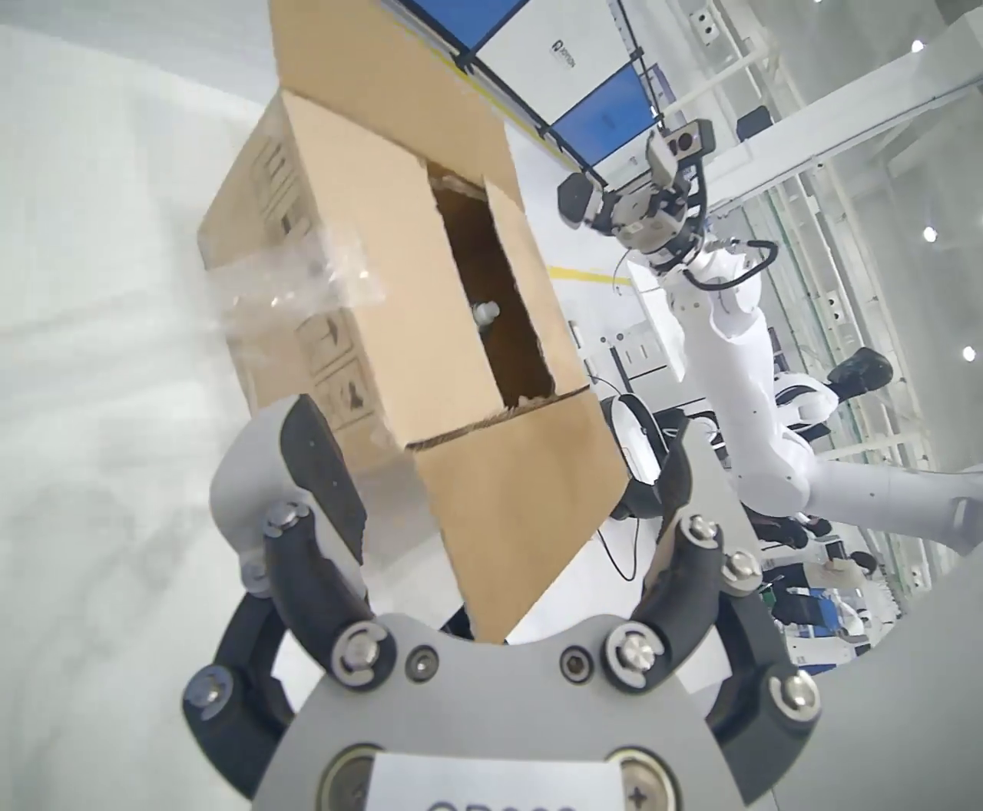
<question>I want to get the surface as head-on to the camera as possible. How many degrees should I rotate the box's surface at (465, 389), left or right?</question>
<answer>turn it left by 47 degrees</answer>
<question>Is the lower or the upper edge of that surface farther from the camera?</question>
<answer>the upper edge</answer>
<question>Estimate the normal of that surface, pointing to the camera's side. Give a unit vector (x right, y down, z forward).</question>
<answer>x=0.74, y=-0.30, z=-0.60</answer>
